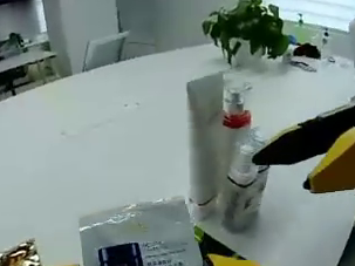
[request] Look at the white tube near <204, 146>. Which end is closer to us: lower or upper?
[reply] upper
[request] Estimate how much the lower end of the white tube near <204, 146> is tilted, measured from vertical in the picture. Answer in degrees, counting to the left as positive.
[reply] 0
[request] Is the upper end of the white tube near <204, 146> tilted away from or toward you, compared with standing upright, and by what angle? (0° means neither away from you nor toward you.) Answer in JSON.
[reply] {"direction": "away", "degrees": 2}
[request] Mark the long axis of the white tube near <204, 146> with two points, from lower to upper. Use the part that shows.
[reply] <202, 220> and <202, 73>
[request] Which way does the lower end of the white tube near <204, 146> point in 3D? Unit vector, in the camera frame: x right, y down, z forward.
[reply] [0.06, 0.89, 0.45]
